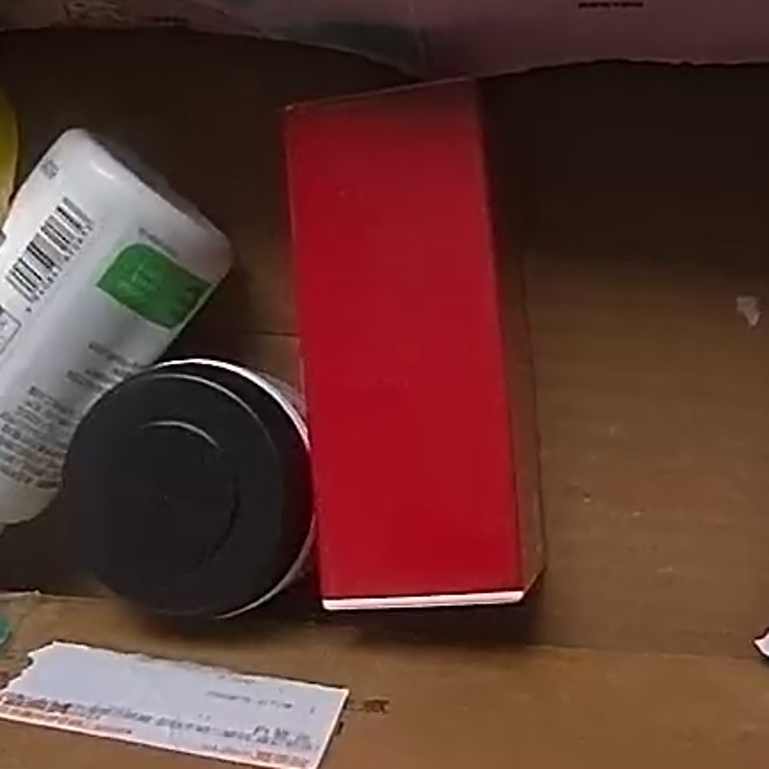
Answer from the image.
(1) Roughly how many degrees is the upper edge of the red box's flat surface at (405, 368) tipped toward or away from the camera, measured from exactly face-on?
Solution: away by 2 degrees
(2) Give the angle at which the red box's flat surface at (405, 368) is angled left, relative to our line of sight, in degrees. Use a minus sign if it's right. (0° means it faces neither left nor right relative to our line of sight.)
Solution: 12
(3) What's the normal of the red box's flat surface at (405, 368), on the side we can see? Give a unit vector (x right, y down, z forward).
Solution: (-0.23, -0.02, -0.97)
